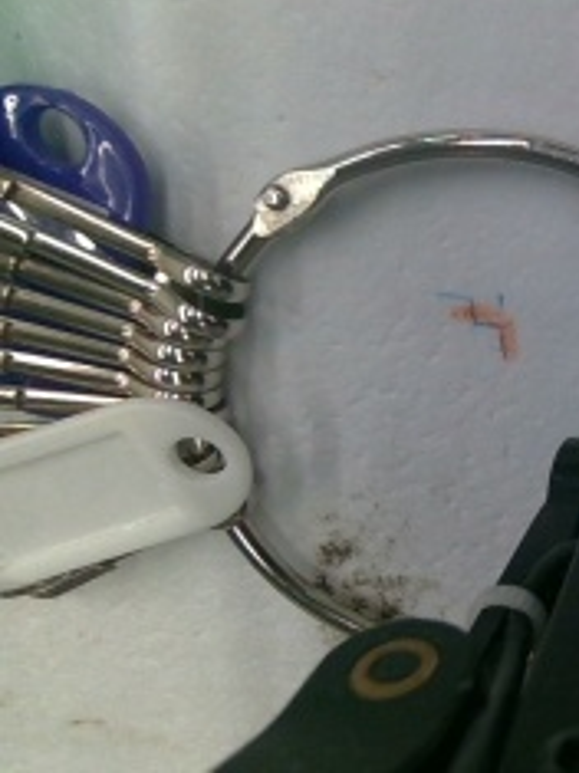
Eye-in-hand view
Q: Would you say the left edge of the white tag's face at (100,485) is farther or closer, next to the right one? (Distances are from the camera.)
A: Farther.
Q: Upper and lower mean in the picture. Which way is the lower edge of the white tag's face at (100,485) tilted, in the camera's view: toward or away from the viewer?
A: Away.
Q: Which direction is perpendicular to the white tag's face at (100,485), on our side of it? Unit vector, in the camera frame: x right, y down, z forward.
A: [-0.37, 0.43, -0.82]
